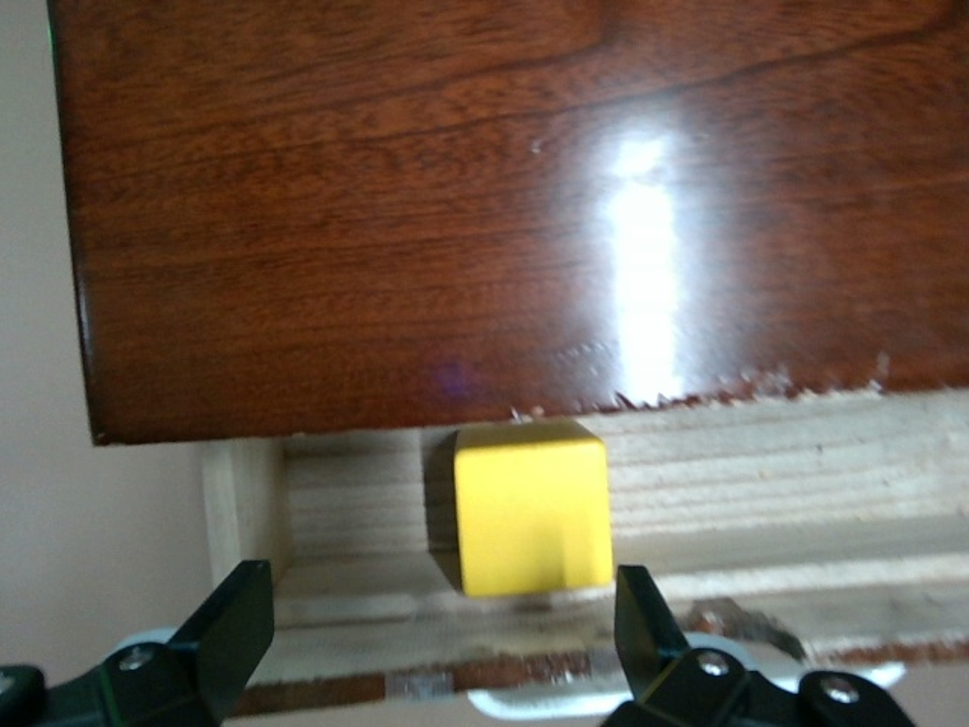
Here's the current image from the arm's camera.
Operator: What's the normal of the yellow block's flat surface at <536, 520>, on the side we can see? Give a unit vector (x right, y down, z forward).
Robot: (0.04, 0.01, -1.00)
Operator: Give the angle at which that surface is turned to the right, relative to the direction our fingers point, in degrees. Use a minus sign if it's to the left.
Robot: 2
